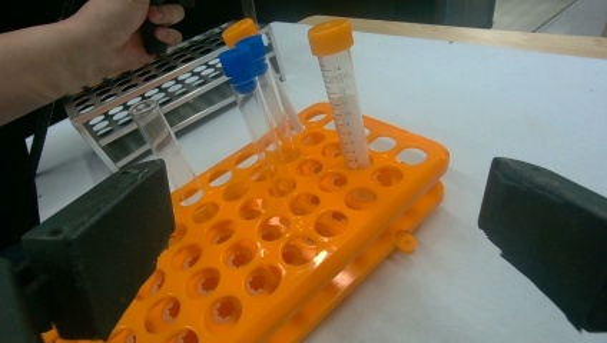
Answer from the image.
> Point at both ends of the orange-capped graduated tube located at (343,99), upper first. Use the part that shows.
(326,22) and (360,169)
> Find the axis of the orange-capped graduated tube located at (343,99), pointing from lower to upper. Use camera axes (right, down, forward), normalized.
[-0.28, -0.75, -0.60]
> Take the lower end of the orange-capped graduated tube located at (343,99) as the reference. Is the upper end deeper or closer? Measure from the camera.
closer
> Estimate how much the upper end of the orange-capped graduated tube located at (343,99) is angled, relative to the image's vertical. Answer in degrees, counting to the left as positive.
13
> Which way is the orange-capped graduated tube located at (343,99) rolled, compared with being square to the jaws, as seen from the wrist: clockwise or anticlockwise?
anticlockwise
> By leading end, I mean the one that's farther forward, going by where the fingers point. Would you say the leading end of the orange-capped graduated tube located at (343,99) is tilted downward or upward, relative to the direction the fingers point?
downward
